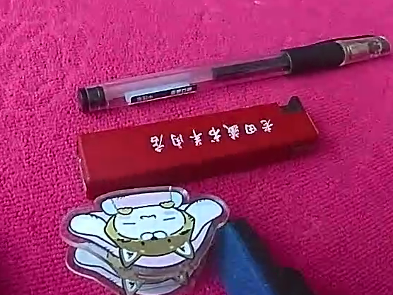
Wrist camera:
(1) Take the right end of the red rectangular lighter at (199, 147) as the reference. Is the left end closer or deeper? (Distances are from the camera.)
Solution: Closer.
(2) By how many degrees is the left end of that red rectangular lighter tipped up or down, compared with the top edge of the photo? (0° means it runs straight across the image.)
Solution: 11 degrees down.
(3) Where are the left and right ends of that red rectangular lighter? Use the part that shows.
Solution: (80, 168) and (315, 122)
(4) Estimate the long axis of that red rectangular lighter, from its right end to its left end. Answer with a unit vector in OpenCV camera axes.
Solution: [-0.92, 0.17, -0.35]
